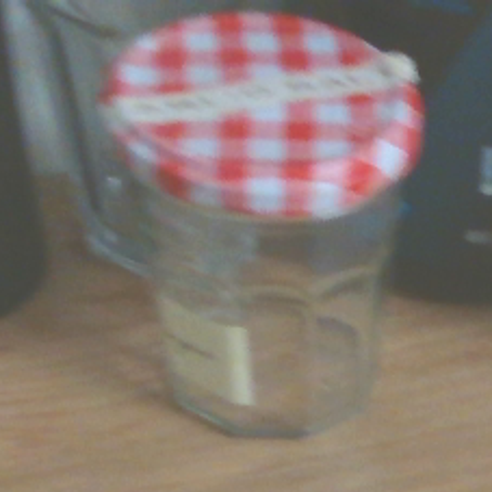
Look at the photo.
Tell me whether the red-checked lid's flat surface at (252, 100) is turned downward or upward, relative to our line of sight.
upward
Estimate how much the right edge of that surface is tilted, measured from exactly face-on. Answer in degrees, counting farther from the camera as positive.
4
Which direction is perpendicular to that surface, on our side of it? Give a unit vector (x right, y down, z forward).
x=0.03, y=-0.79, z=-0.61
